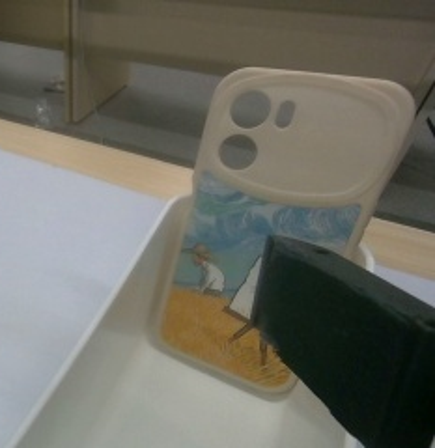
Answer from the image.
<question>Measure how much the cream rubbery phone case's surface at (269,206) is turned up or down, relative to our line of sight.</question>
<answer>down by 13 degrees</answer>
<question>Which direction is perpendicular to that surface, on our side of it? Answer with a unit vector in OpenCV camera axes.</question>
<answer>x=-0.18, y=0.26, z=-0.95</answer>
